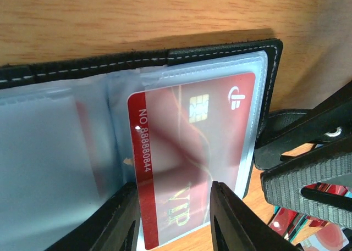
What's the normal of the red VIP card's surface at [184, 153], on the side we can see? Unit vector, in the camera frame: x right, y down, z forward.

[0.46, 0.43, -0.78]

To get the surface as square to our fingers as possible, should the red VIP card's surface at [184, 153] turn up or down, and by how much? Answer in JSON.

{"turn": "up", "degrees": 1}

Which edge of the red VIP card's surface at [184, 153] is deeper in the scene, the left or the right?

The right edge.

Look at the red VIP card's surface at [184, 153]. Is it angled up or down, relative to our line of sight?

Down.

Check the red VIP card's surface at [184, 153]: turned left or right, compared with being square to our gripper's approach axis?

Right.

